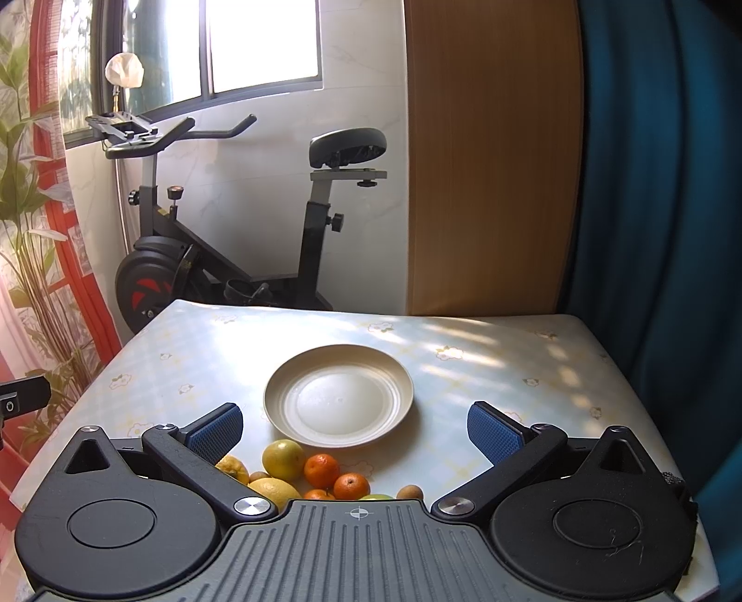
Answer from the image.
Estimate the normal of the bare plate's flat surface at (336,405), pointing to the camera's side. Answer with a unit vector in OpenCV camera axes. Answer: (-0.04, -0.86, -0.50)
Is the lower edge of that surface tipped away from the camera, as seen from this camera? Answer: no
